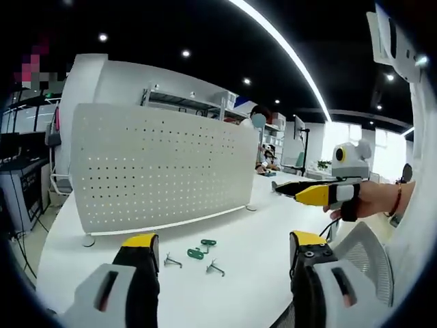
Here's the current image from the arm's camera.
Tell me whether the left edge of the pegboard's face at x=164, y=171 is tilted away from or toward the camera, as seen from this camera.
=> toward
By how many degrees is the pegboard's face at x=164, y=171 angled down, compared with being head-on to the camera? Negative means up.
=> 13
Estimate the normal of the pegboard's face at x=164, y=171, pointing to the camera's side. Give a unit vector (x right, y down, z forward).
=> (0.62, 0.17, -0.76)
